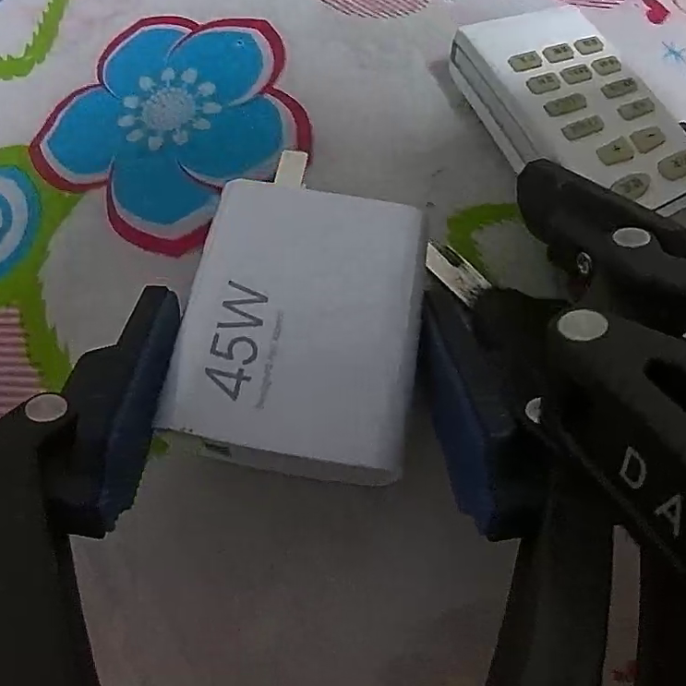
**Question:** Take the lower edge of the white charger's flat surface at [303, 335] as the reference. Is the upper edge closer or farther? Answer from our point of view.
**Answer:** farther

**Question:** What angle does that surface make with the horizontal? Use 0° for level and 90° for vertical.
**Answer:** 1 deg

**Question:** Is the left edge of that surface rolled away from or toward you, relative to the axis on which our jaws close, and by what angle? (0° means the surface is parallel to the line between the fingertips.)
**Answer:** 3 deg away from me

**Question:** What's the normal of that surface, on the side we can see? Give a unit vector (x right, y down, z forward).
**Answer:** x=0.05, y=-0.32, z=-0.95

